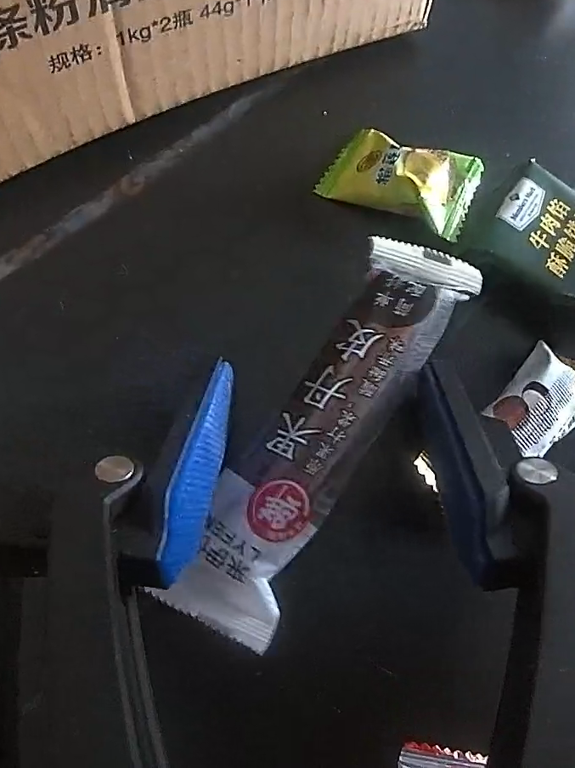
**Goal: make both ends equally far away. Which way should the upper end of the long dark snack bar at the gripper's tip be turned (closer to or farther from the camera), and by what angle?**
Turn it closer to the camera by 1°.

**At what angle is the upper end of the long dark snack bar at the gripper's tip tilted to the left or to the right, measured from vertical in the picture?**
Right by 34°.

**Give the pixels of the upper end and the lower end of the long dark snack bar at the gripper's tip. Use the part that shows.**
column 437, row 247 and column 188, row 621

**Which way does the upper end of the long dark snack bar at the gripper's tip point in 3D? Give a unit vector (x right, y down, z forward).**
[0.55, -0.83, 0.07]

